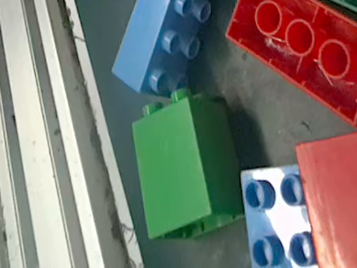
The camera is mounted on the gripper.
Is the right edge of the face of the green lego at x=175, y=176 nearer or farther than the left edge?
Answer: nearer
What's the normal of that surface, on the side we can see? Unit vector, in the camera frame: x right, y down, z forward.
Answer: (-0.54, -0.06, -0.84)
